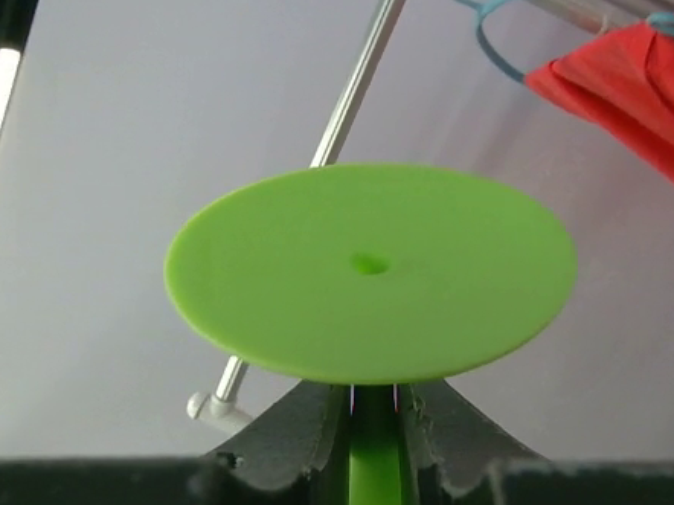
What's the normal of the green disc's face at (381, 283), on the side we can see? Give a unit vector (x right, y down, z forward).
x=-0.05, y=-0.82, z=-0.57

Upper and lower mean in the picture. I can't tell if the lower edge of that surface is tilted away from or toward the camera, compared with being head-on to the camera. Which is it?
Toward the camera.

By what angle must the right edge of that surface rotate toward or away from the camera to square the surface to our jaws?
0 deg.

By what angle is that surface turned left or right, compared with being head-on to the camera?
0 deg.

